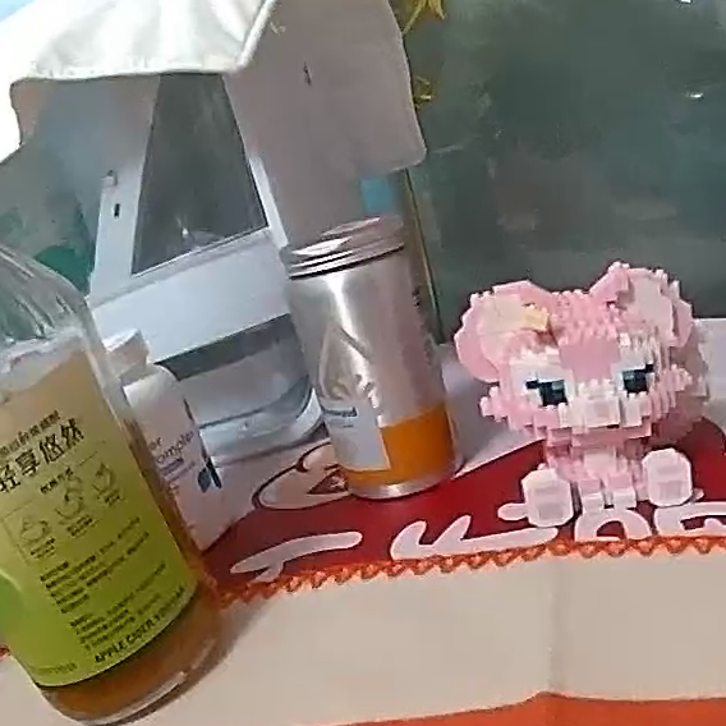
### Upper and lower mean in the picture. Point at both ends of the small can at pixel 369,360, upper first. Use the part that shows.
328,228 and 411,493

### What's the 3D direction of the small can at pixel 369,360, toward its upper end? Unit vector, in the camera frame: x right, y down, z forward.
[-0.30, -0.93, -0.20]

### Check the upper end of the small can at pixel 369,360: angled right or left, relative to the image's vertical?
left

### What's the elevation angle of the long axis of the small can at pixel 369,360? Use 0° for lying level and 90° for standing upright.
84 degrees

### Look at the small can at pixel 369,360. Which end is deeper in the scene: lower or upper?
the lower end

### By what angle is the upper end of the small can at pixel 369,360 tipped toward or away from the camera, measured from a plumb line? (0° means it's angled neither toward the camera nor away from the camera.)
away from the camera by 6 degrees

